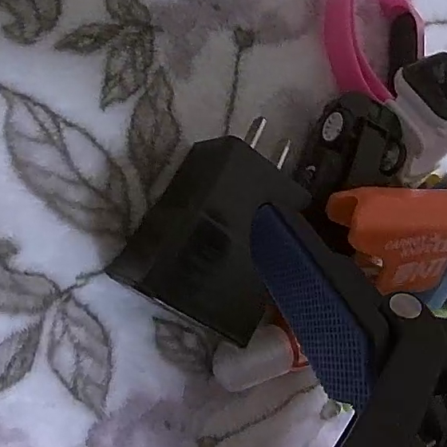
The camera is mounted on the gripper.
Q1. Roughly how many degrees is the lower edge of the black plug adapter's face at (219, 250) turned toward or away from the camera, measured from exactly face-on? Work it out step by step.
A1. Normal (right, down, forward): [0.54, 0.04, -0.84]
Result: 6 degrees away from the camera

